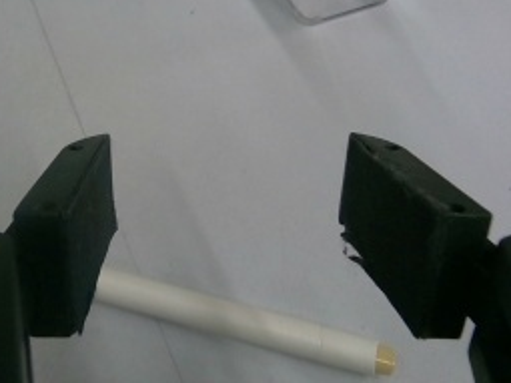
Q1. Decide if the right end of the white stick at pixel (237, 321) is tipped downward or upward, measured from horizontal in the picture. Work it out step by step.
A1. Ends: right (396, 364); left (97, 282)
Result: Downward

